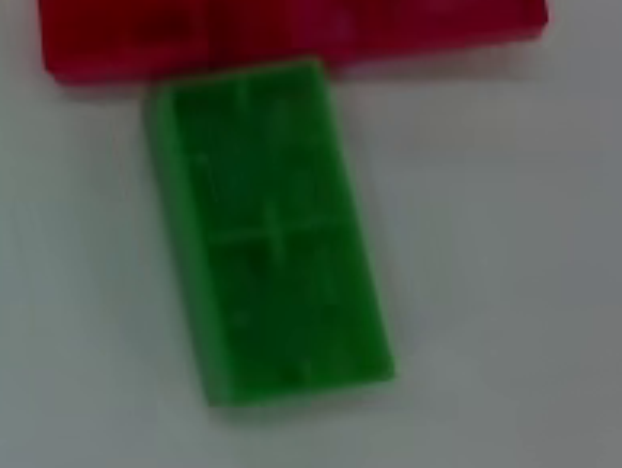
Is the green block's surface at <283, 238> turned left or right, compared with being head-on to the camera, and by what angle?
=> Right by 14°.
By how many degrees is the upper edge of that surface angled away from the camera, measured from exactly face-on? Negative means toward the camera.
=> 6
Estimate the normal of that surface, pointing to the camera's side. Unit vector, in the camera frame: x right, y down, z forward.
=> [0.26, -0.11, -0.96]
